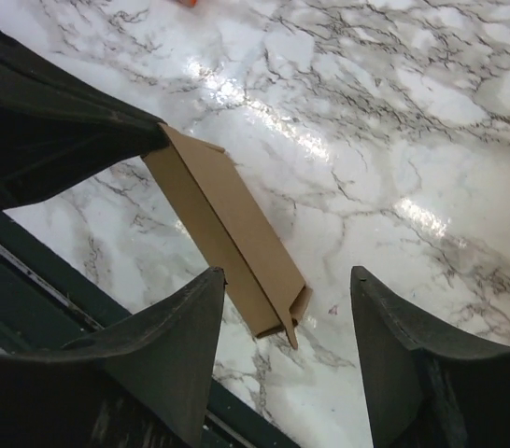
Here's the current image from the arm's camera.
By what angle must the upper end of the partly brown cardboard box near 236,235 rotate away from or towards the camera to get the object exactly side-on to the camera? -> turn it 1 deg away from the camera
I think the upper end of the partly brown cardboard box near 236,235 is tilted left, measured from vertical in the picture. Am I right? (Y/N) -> Y
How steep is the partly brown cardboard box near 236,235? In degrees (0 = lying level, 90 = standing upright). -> 6 deg
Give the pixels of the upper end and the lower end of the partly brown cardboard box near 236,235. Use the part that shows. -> 164,123 and 305,340
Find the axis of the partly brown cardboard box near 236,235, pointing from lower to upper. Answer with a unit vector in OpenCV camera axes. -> [-0.54, -0.84, -0.01]
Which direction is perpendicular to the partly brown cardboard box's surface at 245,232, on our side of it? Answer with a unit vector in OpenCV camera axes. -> [0.82, -0.51, -0.27]
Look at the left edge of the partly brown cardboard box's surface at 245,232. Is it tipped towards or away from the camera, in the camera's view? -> towards
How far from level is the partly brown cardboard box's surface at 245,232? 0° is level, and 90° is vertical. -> 87 deg
